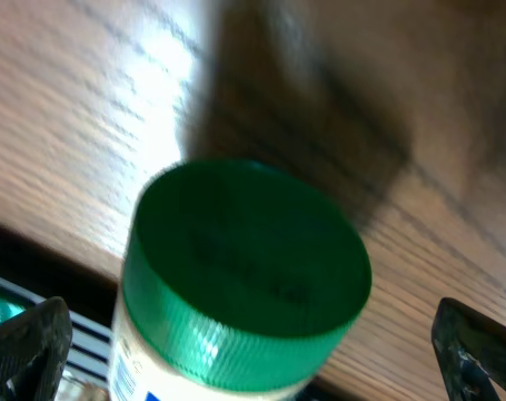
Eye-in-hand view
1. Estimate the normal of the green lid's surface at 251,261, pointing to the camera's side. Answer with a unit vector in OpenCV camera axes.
x=0.30, y=-0.66, z=-0.69
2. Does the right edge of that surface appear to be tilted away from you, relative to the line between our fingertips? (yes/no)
Yes
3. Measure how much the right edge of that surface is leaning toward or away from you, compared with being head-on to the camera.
Away by 21°
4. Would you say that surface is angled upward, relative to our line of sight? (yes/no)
Yes
